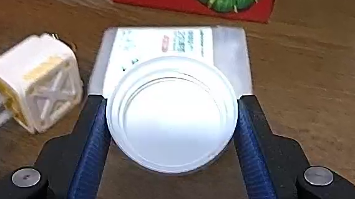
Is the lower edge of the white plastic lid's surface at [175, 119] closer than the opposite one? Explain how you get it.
Normal (right, down, forward): x=-0.03, y=-0.38, z=-0.92
Result: Yes.
